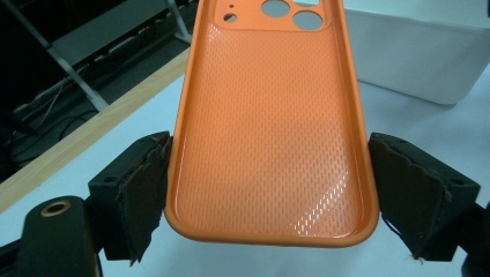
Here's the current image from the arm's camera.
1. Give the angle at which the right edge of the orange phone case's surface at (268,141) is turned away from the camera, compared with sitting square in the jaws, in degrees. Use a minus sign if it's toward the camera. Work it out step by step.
Normal (right, down, forward): x=-0.06, y=-0.42, z=-0.91
Line between the fingertips: x=1.00, y=0.01, z=0.00
Result: -4
